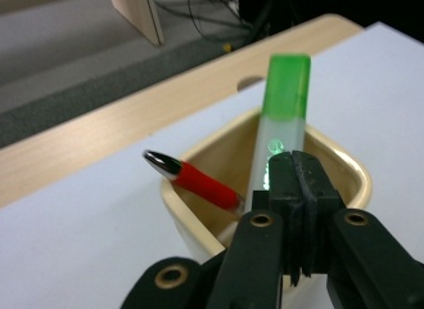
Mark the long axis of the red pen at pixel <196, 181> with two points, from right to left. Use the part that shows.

<245, 207> and <143, 153>

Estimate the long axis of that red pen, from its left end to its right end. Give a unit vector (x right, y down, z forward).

x=0.74, y=0.48, z=0.47

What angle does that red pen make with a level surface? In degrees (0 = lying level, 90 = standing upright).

49 degrees

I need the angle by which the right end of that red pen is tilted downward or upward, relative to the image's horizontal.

down by 28 degrees

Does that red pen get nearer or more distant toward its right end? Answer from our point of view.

more distant

